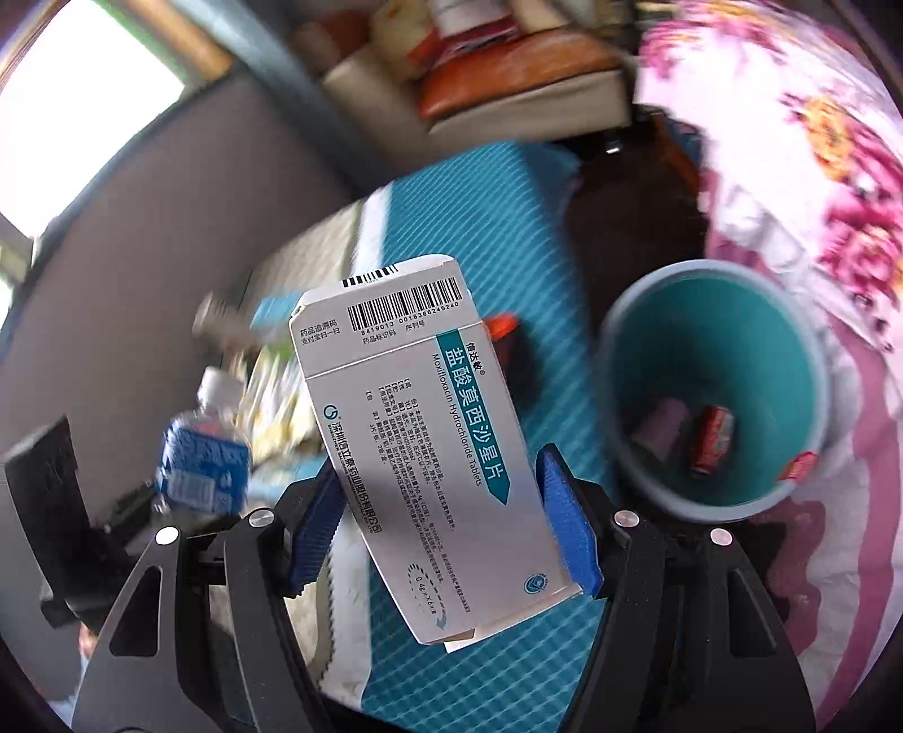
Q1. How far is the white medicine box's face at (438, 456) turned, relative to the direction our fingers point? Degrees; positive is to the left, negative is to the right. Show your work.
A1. Normal (right, down, forward): (0.10, -0.10, -0.99)
Fingers: (-0.02, -0.26, 0.96)
Result: -5

